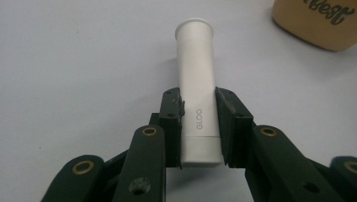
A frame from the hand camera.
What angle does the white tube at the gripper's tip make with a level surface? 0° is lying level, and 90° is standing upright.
6 degrees

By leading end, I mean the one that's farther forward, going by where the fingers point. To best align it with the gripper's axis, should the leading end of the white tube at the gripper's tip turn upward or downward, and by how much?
turn it 48 degrees down

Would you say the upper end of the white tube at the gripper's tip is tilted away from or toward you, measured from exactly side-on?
away

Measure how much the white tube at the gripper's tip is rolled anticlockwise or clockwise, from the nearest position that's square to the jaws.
1 degree anticlockwise

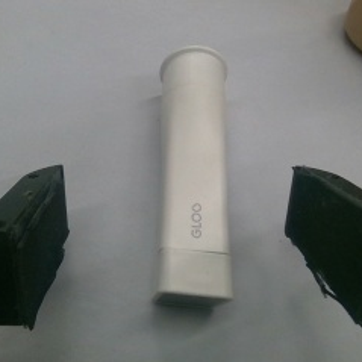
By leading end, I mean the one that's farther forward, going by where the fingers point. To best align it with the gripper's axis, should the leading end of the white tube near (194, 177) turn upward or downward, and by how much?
turn it 44 degrees down

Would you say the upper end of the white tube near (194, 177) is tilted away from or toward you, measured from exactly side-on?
away

